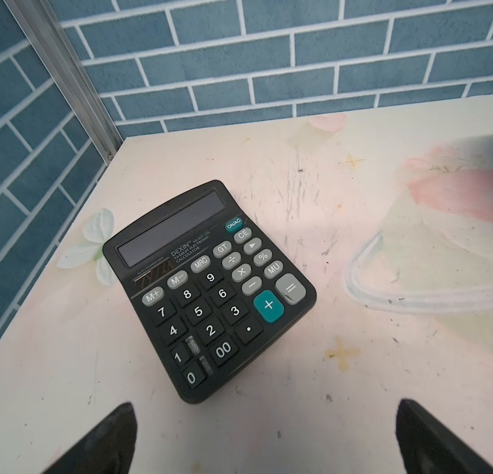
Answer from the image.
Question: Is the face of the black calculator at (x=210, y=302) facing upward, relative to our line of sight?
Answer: Yes.

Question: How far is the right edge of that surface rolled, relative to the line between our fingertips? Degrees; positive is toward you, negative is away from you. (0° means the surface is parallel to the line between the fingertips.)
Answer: 0

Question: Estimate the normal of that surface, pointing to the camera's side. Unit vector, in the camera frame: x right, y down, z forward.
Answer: (-0.06, -0.61, -0.79)

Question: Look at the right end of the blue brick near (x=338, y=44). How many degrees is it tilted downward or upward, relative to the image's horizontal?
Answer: Upward by 10°.

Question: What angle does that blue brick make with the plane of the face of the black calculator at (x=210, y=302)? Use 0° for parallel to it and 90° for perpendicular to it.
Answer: 9°.

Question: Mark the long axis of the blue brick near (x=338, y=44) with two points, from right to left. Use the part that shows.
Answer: (x=386, y=36) and (x=295, y=52)

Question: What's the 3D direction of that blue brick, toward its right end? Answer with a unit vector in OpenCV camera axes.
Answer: (0.98, -0.08, -0.19)

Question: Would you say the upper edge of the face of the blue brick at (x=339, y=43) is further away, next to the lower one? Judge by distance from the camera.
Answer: No.

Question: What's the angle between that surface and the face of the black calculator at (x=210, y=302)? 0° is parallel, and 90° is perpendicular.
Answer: 81°.

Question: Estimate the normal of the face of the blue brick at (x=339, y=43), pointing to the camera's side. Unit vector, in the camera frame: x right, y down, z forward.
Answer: (-0.08, 0.69, -0.72)

